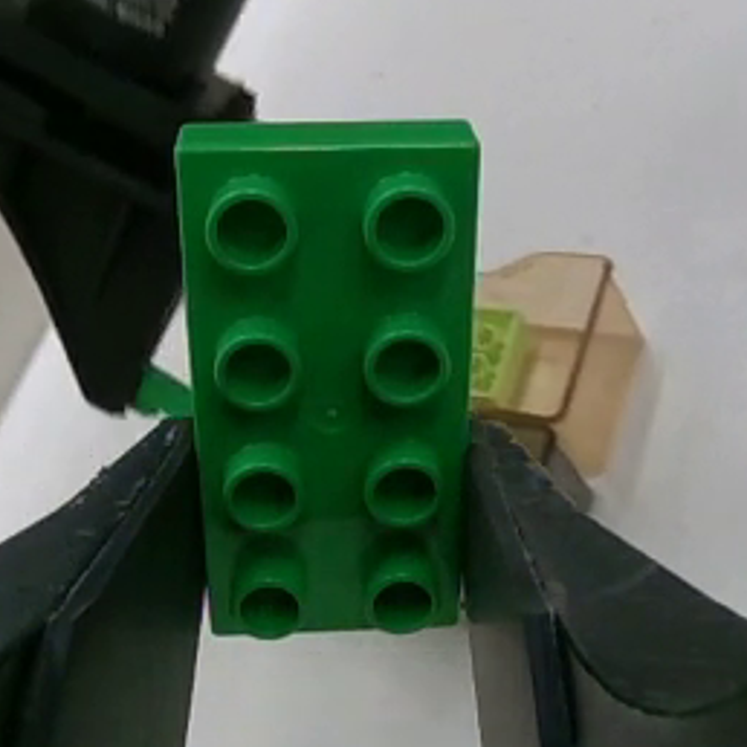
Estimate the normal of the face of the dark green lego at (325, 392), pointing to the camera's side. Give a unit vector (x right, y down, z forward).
[0.07, 0.46, -0.89]
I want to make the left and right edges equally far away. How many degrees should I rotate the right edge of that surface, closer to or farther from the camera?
turn it 2 degrees closer to the camera
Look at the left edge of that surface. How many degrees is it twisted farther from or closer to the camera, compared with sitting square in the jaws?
4 degrees closer
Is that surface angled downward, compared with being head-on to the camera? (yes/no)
yes
